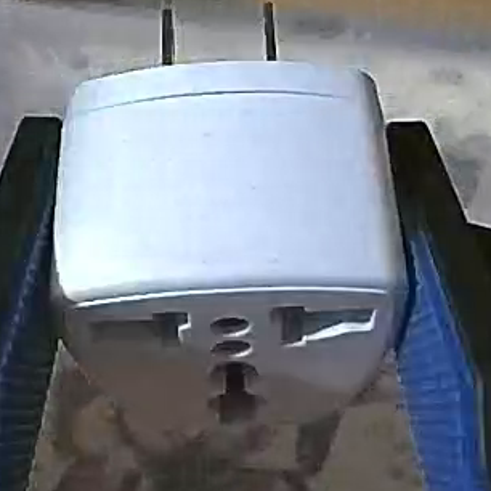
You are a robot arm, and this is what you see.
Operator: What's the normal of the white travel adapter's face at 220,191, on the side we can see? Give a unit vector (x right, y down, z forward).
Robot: [-0.08, -0.52, -0.85]
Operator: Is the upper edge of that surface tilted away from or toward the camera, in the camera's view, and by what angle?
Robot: away from the camera by 35 deg
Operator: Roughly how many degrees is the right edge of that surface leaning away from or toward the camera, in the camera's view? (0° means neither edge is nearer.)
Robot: toward the camera by 7 deg
